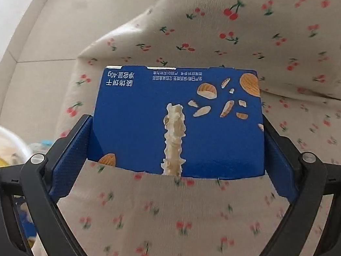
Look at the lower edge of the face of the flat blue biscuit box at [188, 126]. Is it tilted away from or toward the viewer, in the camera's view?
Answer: Toward
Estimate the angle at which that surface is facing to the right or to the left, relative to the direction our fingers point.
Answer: 8° left
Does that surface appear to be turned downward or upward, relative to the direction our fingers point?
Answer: Up
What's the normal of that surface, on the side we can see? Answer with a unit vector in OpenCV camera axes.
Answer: [-0.10, -0.15, -0.98]
